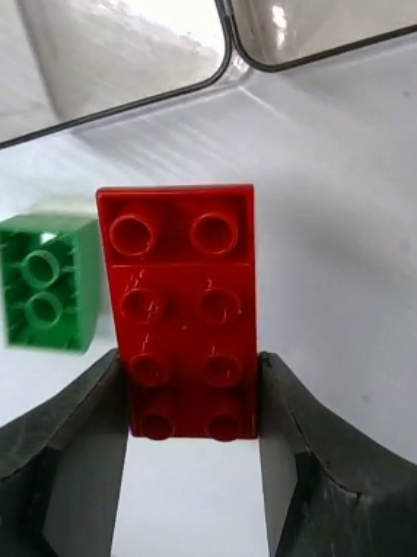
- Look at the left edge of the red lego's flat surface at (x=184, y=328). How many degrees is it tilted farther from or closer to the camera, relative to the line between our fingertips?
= 2 degrees farther from the camera
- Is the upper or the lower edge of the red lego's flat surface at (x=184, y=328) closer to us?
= The upper edge
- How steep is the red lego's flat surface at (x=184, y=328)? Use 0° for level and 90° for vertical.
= 7 degrees
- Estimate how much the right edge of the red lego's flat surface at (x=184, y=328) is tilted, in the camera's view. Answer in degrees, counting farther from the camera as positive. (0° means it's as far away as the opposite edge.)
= -5
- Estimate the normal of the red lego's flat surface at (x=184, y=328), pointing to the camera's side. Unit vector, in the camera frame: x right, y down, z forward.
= (-0.05, 0.32, -0.94)
